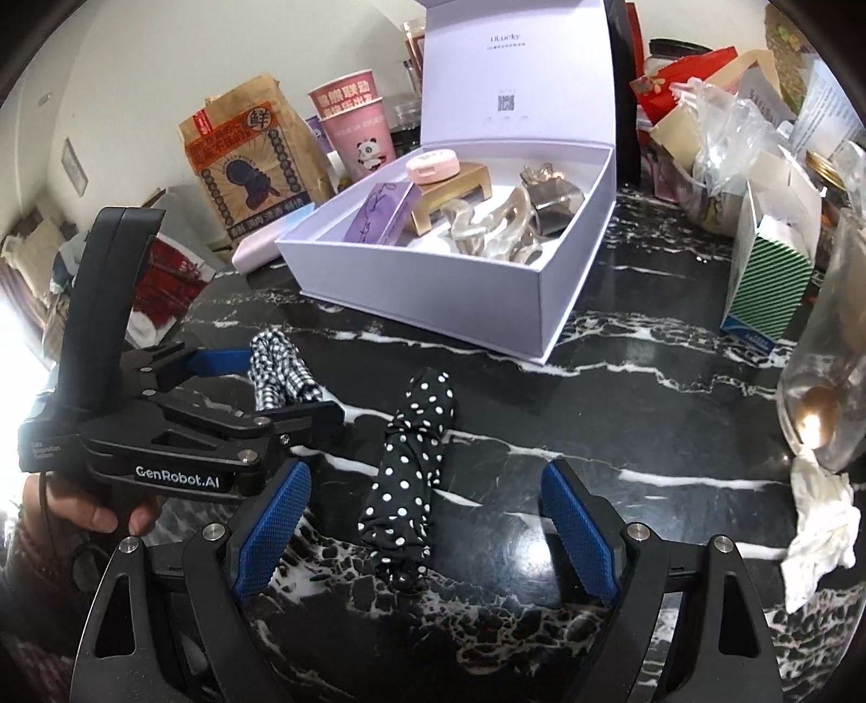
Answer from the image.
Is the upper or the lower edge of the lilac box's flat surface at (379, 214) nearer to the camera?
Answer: the lower edge
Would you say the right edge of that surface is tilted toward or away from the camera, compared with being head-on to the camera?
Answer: toward the camera
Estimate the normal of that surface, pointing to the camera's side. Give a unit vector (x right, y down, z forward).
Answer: x=-0.52, y=-0.26, z=-0.81
